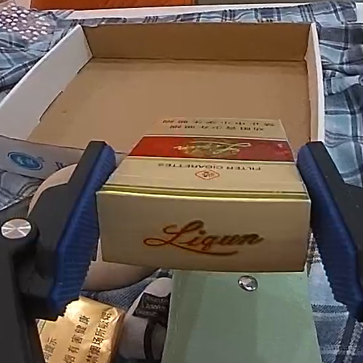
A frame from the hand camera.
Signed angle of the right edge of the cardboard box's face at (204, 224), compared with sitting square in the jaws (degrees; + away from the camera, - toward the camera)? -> -4
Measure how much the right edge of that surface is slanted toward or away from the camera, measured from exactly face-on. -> 5 deg toward the camera
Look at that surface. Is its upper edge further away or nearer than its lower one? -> Nearer
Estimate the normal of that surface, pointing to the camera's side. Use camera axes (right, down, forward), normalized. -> x=-0.13, y=0.37, z=-0.92
